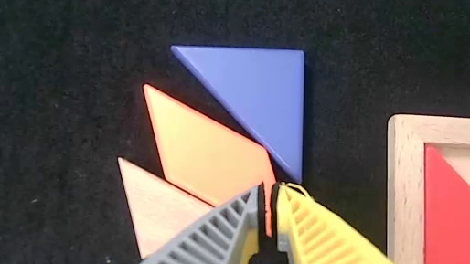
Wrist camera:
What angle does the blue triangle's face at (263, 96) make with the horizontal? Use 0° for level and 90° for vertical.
2 deg
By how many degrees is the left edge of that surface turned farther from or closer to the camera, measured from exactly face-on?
2 deg farther from the camera
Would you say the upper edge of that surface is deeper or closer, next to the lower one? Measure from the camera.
deeper
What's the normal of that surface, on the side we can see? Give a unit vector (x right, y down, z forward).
(-0.10, -0.18, -0.98)
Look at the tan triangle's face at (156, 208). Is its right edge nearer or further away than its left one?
nearer
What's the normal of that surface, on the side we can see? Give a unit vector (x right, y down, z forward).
(-0.16, -0.15, -0.98)
